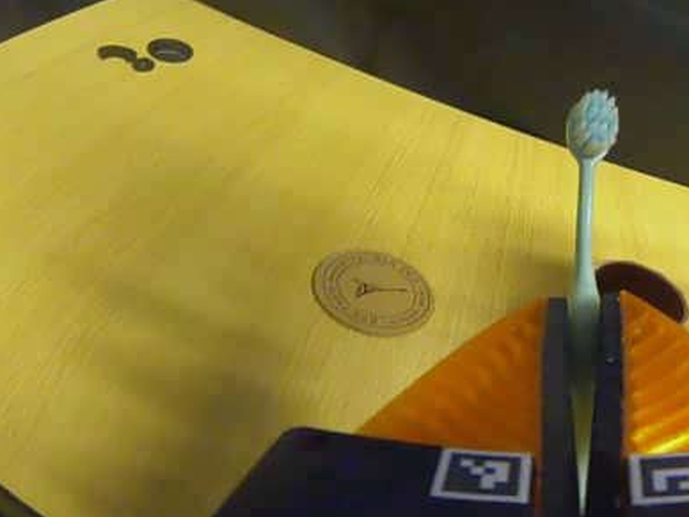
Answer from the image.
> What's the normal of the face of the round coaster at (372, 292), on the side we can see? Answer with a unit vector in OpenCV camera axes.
[0.17, -0.64, -0.75]
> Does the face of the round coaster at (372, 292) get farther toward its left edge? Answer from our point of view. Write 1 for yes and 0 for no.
0
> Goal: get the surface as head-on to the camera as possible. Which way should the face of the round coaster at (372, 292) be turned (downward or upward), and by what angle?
turn it 37 degrees down
